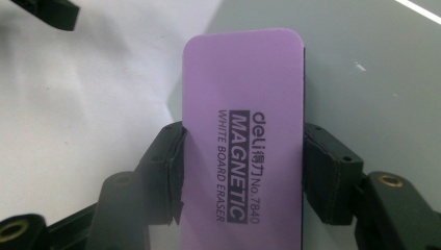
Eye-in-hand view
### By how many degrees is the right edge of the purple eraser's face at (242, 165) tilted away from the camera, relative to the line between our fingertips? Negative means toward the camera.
-12

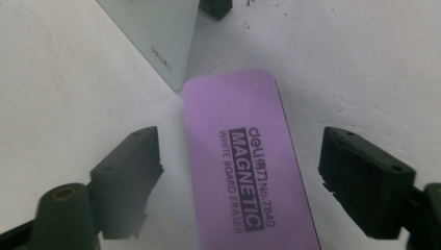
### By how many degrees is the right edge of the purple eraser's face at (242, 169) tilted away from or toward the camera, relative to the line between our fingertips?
4 deg toward.

